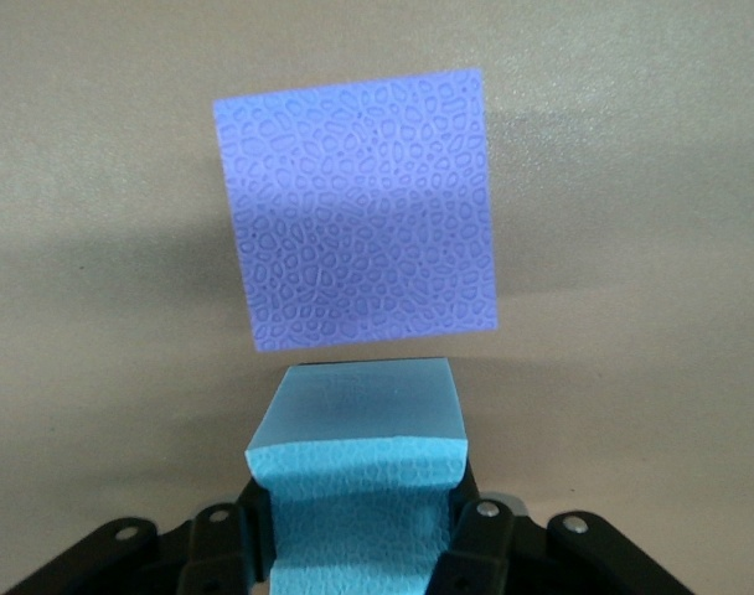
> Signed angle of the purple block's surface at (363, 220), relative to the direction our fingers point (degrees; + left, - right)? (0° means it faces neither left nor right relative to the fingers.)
2
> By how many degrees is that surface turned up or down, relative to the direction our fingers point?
Down by 7 degrees.
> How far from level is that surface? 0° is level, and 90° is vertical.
0 degrees.
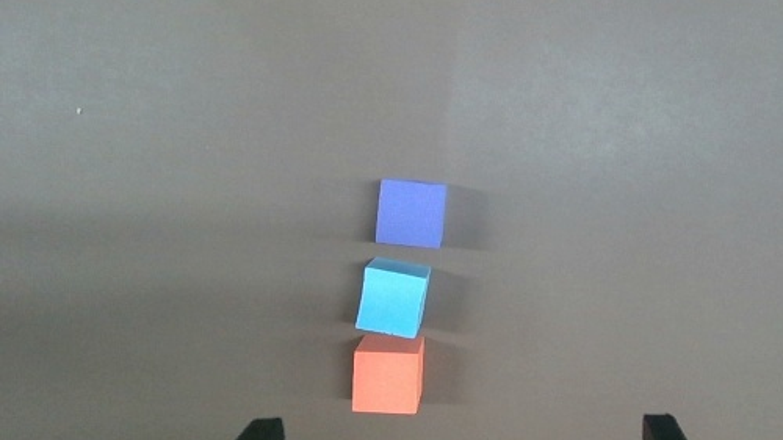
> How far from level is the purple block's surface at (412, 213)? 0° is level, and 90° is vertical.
3 degrees.
